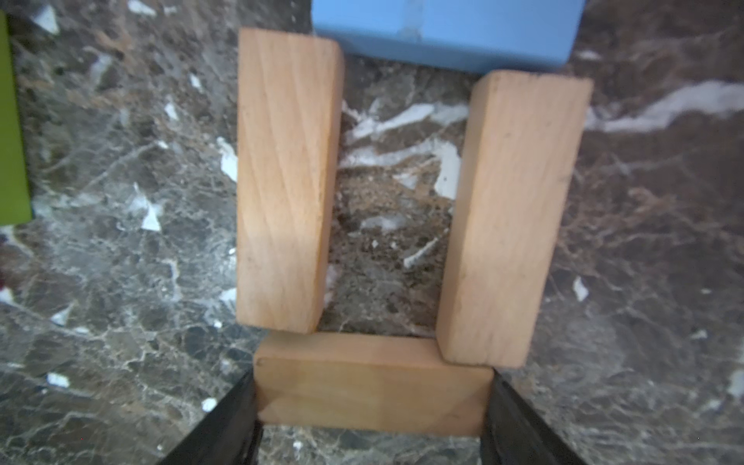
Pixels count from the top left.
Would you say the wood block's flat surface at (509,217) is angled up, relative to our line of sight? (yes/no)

No

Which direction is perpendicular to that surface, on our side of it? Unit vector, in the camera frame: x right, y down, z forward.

x=-0.05, y=0.23, z=-0.97

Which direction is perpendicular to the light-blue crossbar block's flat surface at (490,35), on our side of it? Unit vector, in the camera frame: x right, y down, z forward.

x=-0.08, y=0.25, z=-0.97

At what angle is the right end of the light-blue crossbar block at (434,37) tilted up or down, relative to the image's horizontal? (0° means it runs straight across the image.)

4° down

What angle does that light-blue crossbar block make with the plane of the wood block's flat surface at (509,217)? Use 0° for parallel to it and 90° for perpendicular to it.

2°

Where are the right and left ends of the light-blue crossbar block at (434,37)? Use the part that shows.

(572,47) and (313,30)

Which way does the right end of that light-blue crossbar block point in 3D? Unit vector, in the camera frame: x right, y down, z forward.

x=0.99, y=0.11, z=-0.06

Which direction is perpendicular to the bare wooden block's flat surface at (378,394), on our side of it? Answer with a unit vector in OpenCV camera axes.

x=-0.01, y=0.22, z=-0.98

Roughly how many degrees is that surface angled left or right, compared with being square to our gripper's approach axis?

1° left

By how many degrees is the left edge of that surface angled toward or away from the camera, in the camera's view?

1° toward the camera

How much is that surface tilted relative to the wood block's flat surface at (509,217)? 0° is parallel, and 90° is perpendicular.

3°

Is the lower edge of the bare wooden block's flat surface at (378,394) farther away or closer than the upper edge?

Farther away

